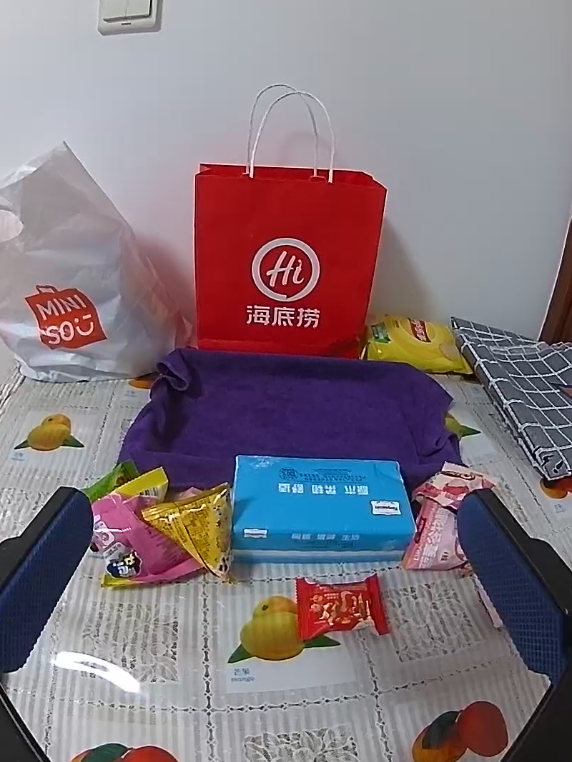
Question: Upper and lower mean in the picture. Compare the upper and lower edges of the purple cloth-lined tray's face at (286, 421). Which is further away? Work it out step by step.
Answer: Normal (right, down, forward): [0.07, -0.81, -0.58]
Result: the upper edge

